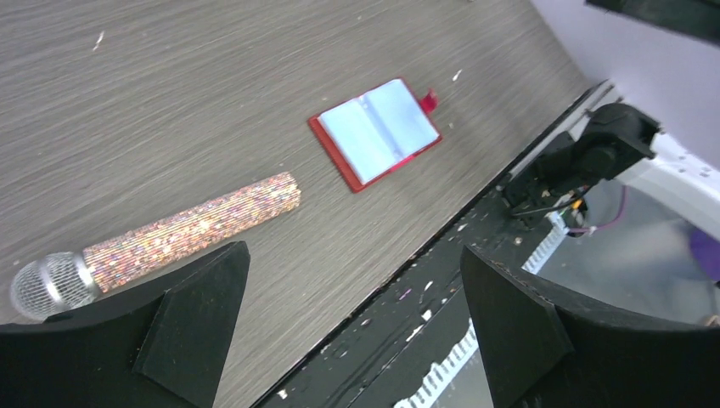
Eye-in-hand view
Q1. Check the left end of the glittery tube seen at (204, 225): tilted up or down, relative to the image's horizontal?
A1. down

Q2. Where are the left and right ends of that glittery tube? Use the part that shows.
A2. (91, 274) and (297, 184)

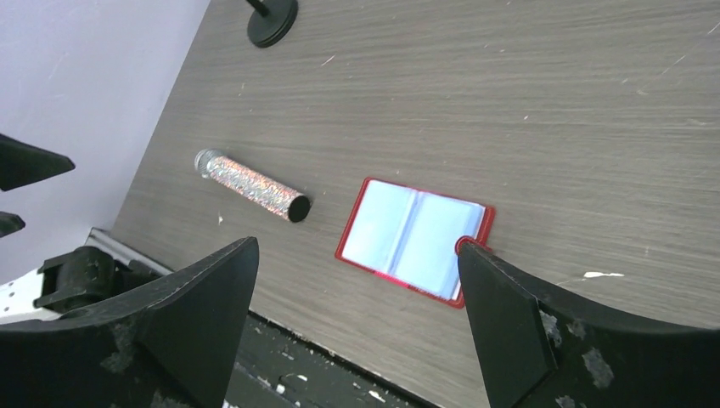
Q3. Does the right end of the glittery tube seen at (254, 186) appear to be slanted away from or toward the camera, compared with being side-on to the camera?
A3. toward

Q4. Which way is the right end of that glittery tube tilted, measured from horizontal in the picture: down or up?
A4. down

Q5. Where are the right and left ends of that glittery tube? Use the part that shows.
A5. (307, 214) and (196, 155)

